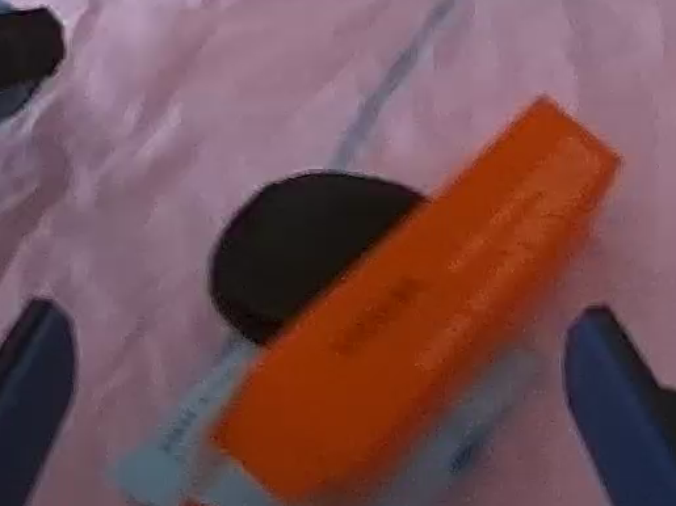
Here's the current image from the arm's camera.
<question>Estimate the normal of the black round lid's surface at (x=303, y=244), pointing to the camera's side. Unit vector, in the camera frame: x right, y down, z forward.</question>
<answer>[-0.11, -0.68, -0.72]</answer>
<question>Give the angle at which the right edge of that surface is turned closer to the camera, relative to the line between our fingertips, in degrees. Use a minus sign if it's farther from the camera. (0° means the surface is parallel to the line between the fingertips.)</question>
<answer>7</answer>
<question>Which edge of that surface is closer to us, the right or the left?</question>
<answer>the right edge</answer>
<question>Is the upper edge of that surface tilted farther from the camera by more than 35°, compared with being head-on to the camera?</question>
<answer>yes</answer>
